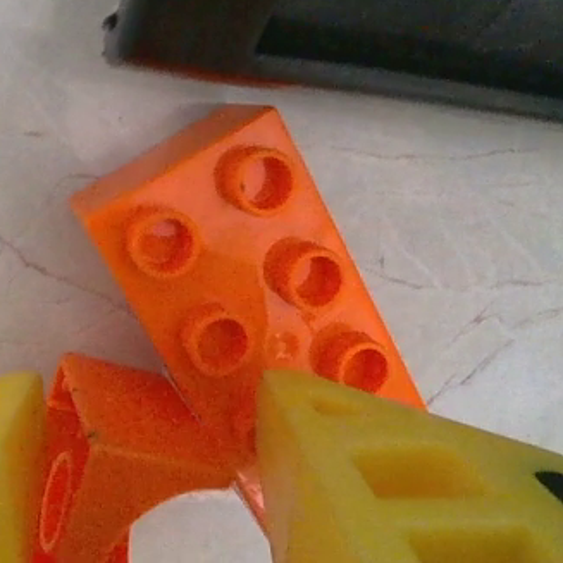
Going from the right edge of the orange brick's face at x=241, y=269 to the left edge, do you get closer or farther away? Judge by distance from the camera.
closer
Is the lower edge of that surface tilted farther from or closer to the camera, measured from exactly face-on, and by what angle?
13 deg farther from the camera
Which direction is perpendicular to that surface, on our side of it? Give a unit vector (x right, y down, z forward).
x=0.42, y=0.23, z=-0.88
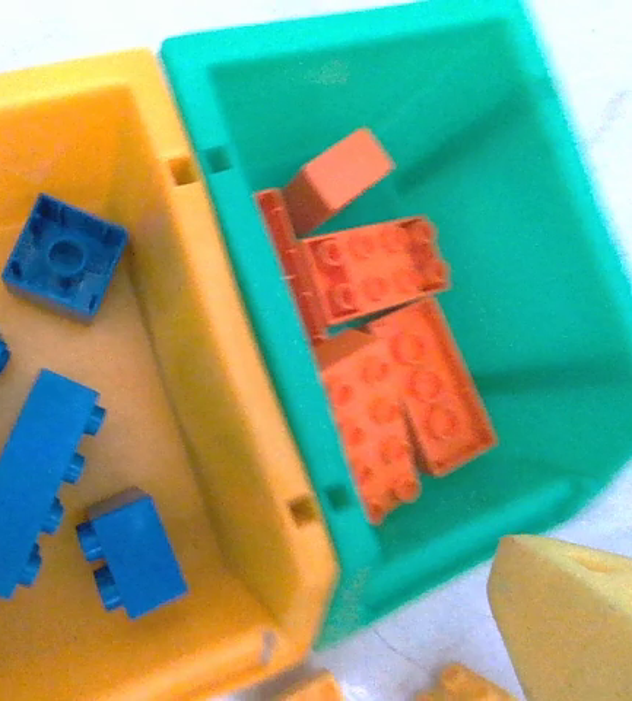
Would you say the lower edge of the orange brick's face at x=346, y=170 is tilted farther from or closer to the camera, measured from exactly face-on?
closer to the camera
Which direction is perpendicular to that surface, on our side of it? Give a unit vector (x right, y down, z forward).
x=0.40, y=-0.16, z=-0.90
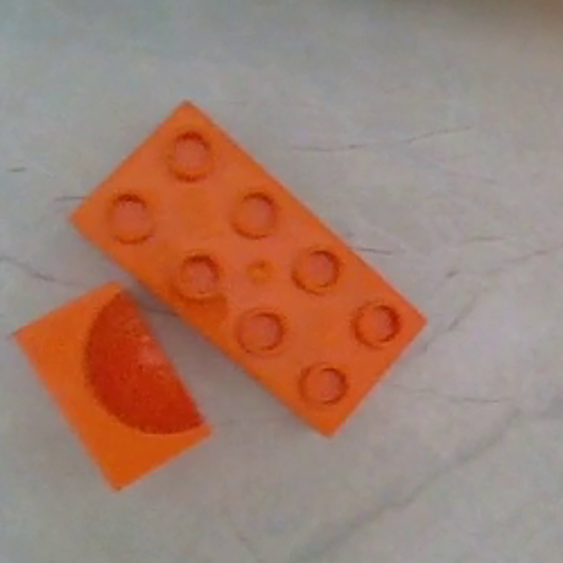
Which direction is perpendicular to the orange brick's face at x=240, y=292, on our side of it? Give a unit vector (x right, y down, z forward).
x=0.13, y=-0.06, z=-0.99
